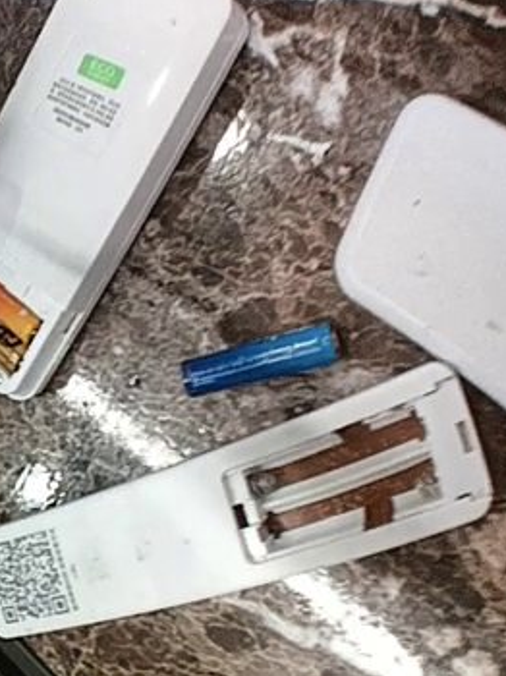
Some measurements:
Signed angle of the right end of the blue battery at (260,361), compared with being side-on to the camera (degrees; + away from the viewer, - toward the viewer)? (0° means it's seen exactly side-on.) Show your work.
Ends: right (337,341); left (183,381)
Axis, left to right (right, down, forward): x=0.93, y=-0.26, z=-0.25
Result: -15
